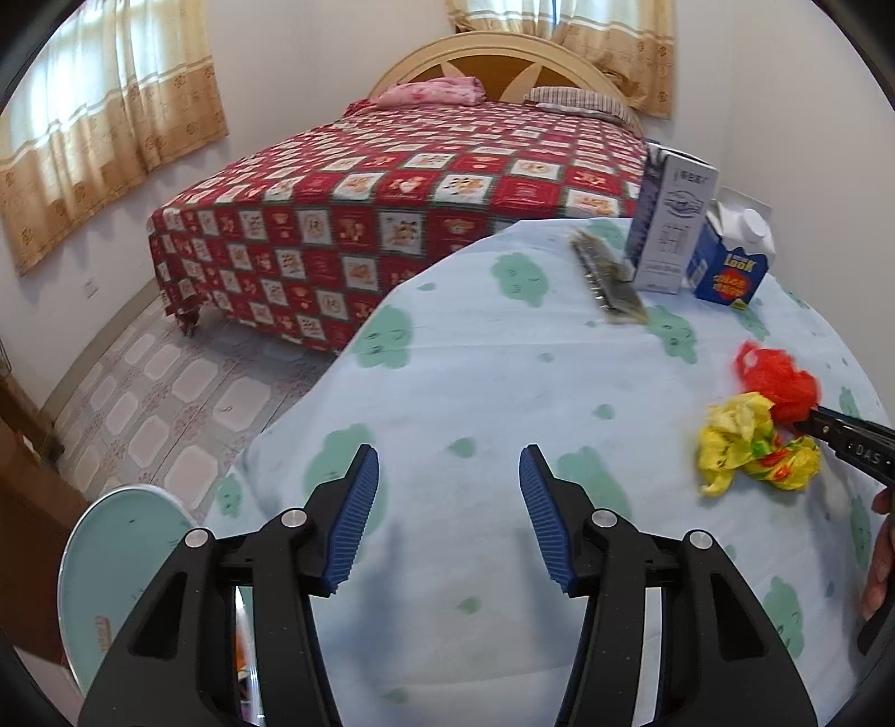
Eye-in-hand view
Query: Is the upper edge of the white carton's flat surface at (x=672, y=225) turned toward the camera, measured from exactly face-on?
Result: Yes
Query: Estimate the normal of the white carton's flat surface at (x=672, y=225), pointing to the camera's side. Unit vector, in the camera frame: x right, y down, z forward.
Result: x=-0.08, y=0.72, z=-0.69
